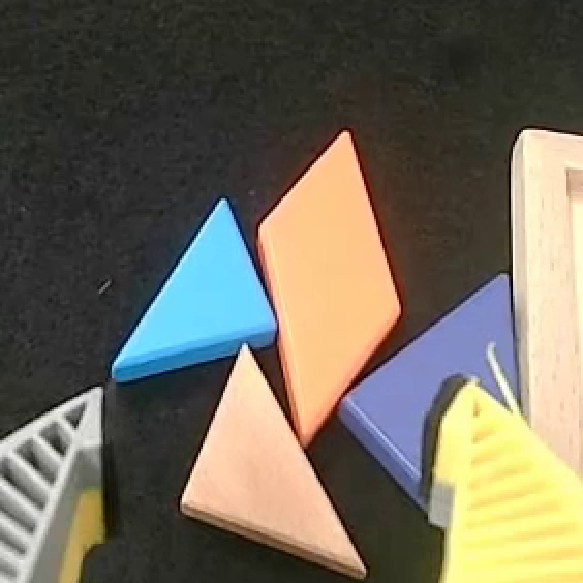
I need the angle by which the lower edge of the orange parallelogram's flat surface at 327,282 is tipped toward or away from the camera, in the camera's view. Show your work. Normal (right, down, forward): x=0.13, y=-0.45, z=-0.88
Result: 28° toward
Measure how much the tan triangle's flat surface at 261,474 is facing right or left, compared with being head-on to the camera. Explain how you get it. Normal (right, down, forward): x=0.15, y=-0.42, z=-0.90
Result: 8° right
